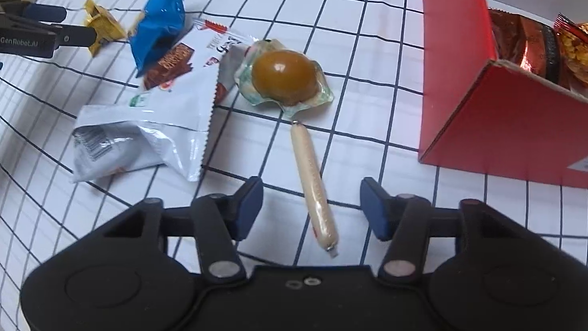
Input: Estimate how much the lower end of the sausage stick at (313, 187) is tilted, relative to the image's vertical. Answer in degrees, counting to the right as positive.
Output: 14
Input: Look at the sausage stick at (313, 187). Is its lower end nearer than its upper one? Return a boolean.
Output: true
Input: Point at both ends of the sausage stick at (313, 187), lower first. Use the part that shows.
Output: (329, 251) and (297, 121)
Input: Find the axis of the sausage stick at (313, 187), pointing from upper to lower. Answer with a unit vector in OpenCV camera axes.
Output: x=0.20, y=0.91, z=-0.36
